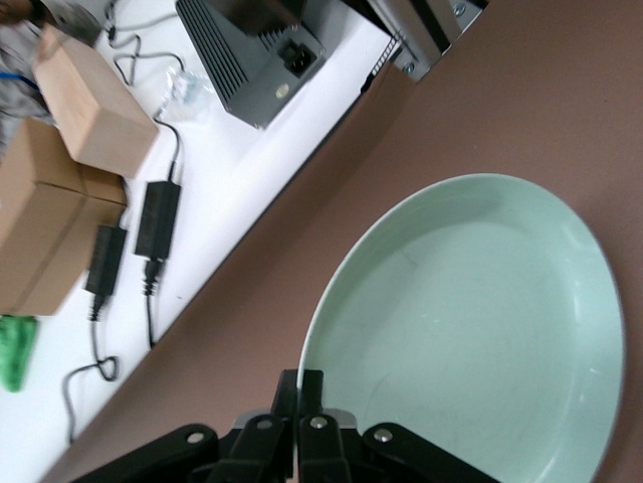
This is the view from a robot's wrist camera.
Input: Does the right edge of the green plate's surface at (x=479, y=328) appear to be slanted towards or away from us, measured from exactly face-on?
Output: away
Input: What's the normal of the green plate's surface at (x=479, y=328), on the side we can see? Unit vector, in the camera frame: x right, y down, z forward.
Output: [0.24, 0.03, -0.97]
